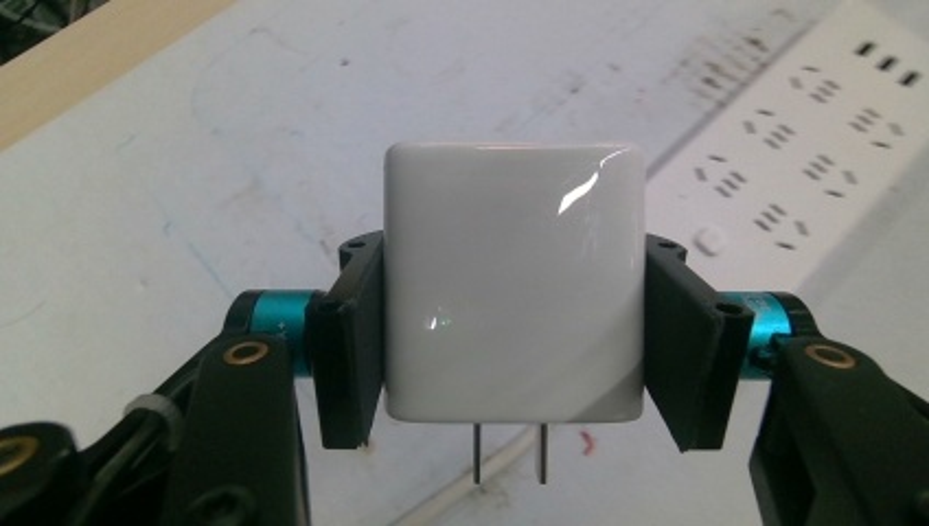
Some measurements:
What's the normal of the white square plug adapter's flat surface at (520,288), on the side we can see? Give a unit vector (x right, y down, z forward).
[-0.03, 0.01, -1.00]

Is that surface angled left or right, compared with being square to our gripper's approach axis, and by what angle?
2 deg left

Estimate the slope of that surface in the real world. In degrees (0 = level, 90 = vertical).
19 deg

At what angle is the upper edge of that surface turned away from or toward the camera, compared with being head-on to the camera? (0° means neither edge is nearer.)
3 deg toward the camera

